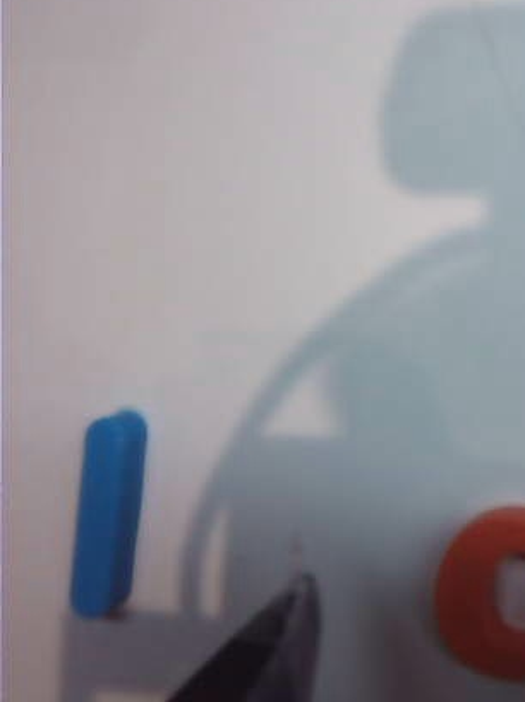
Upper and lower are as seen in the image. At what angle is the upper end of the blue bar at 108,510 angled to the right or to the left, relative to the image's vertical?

To the right by 6°

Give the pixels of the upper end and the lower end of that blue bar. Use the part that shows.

119,410 and 97,616

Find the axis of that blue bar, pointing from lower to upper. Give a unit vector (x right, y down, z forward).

(0.08, -1.00, -0.01)

